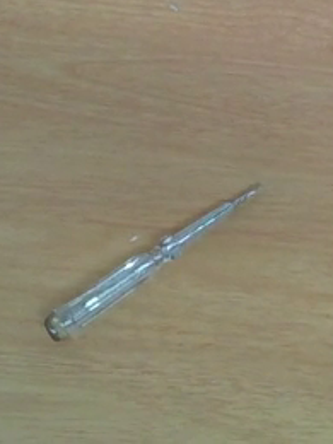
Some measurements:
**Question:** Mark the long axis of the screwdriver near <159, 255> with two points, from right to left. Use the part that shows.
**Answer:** <258, 184> and <49, 333>

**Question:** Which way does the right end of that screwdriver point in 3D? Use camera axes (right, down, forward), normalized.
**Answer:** (0.82, -0.55, 0.14)

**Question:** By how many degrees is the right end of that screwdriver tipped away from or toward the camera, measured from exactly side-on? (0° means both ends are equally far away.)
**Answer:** away by 7 degrees

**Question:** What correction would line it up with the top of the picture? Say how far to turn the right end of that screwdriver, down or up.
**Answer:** turn it down by 35 degrees

